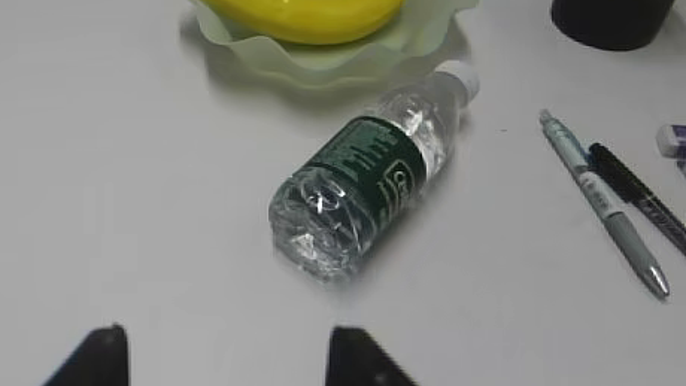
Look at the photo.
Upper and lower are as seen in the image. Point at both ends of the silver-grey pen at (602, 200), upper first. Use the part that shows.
(543, 110) and (665, 297)
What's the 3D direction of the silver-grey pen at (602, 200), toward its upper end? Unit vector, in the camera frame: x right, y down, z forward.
(-0.24, -0.74, 0.63)
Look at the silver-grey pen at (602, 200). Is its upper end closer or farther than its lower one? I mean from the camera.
Farther.
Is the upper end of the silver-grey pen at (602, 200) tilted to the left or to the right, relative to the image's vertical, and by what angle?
To the left by 33°.
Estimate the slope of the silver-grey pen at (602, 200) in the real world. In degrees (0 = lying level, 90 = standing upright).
1°.
